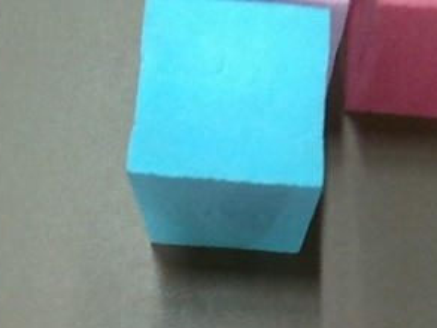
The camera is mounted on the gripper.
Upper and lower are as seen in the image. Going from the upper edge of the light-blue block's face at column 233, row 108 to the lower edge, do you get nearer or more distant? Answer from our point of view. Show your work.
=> Normal (right, down, forward): (-0.01, -0.46, -0.89)
Result: Nearer
